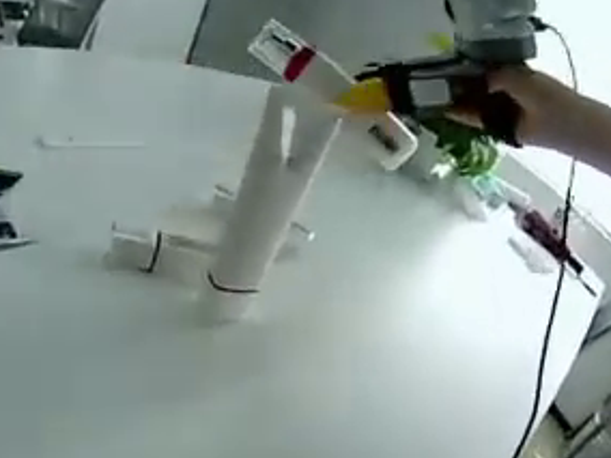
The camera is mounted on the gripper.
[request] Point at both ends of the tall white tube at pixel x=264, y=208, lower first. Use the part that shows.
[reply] x=215, y=319 and x=312, y=98
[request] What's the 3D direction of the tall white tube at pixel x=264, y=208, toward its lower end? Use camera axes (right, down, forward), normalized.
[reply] x=-0.42, y=0.83, z=0.37
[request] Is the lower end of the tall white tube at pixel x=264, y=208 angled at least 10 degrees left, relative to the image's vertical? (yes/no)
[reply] Yes.
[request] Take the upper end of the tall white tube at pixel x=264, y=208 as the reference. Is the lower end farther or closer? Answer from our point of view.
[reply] Farther.
